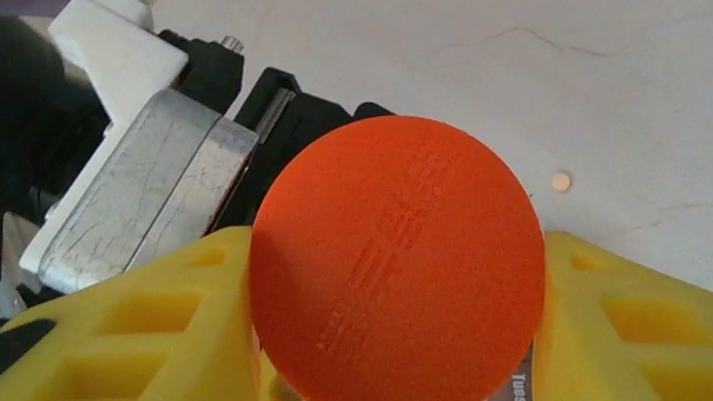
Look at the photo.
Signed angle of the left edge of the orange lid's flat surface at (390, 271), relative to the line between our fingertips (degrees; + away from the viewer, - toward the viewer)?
0
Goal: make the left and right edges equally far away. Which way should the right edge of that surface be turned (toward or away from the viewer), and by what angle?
0°.
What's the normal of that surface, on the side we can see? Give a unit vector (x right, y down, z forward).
[-0.06, -0.10, -0.99]
